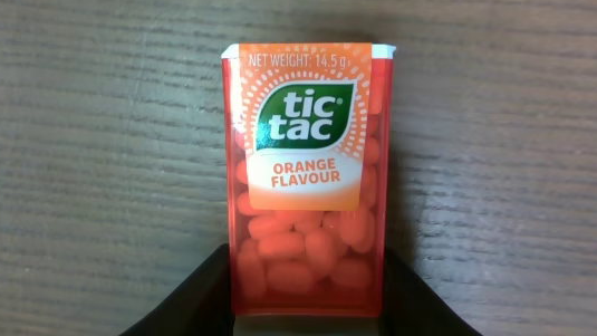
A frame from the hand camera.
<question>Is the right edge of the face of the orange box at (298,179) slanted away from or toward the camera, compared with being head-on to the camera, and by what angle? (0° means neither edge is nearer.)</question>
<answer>toward by 3 deg</answer>
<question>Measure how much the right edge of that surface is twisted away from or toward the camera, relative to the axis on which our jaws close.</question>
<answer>away by 1 deg</answer>
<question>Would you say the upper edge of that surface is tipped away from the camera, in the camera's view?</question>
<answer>no</answer>
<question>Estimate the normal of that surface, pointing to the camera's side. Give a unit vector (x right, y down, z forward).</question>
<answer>(-0.05, 0.22, -0.97)</answer>
